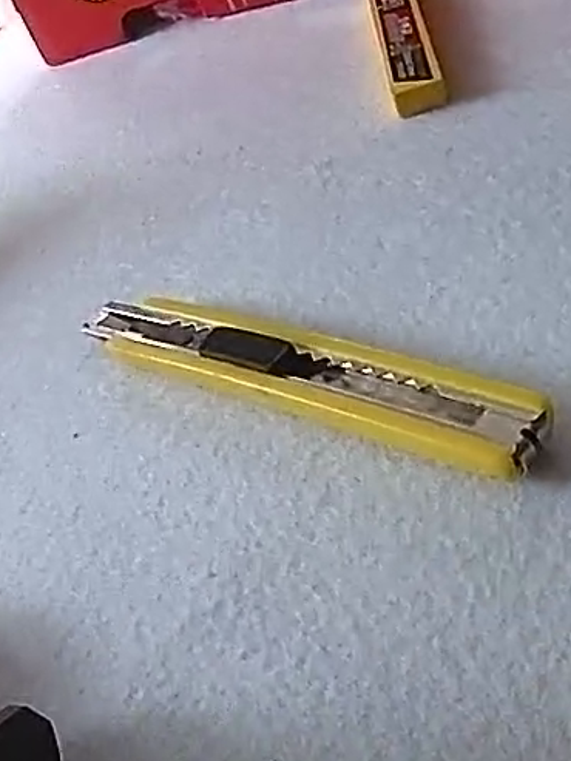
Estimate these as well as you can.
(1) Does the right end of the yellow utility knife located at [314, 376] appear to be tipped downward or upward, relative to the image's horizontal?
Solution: down
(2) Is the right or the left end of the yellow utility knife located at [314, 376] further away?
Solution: left
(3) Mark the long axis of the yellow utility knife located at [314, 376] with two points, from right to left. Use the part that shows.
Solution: [541, 446] and [88, 313]
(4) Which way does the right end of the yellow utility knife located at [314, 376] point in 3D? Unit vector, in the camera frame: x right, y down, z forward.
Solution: x=0.72, y=0.23, z=-0.66
